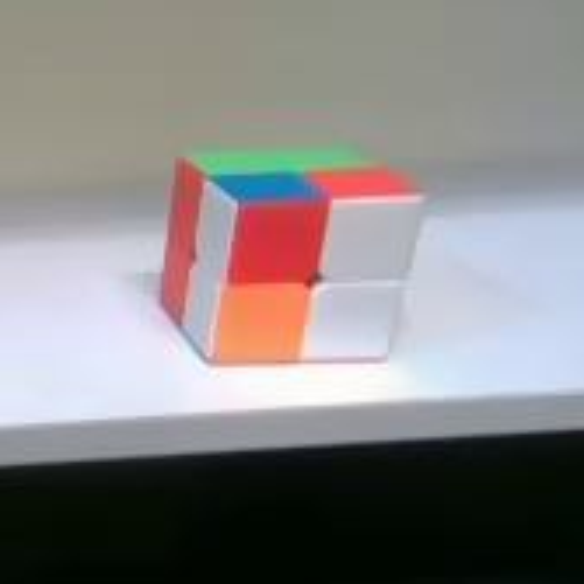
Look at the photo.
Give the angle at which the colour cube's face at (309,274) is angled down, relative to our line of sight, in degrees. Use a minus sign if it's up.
22
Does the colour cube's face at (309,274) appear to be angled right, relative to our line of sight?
yes
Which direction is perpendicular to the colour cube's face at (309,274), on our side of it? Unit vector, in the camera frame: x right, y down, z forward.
[0.37, 0.35, -0.86]
